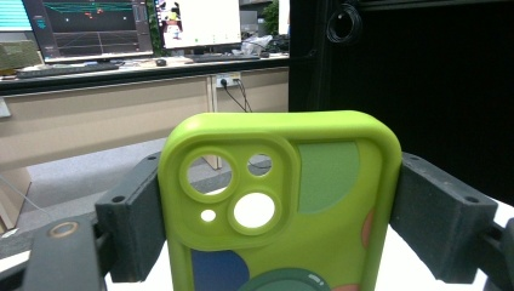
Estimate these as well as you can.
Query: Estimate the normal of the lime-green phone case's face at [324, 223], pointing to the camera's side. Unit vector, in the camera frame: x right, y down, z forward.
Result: [0.10, 0.27, -0.96]
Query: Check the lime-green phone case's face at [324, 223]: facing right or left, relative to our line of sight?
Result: Right
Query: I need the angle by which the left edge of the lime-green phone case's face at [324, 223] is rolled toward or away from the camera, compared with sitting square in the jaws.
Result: 6° toward
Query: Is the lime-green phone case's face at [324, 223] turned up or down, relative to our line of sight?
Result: Down
